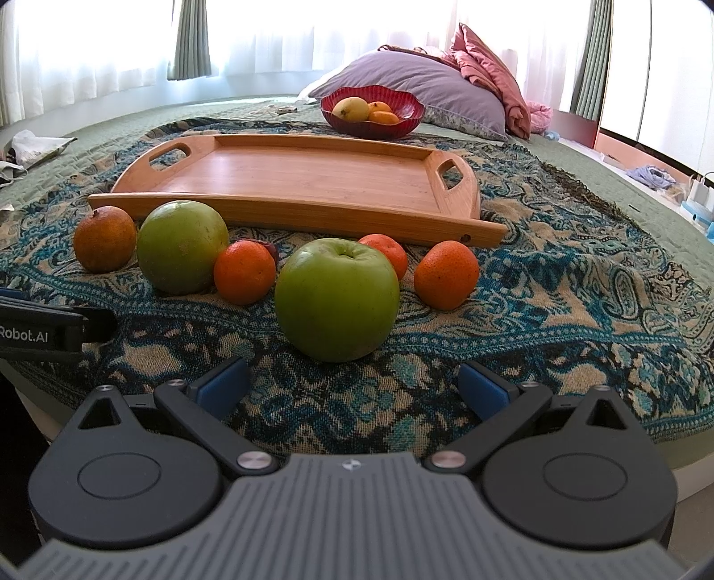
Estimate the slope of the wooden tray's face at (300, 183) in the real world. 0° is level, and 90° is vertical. 2 deg
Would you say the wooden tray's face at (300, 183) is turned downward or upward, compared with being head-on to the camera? Upward
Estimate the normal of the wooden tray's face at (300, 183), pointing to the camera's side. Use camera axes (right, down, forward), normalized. (0.08, -0.80, -0.60)
